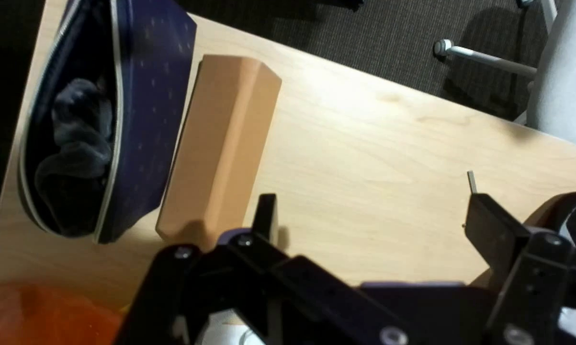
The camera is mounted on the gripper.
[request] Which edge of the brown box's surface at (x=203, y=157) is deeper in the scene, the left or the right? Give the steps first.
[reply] Normal (right, down, forward): x=-0.65, y=-0.12, z=-0.75
Result: the left edge
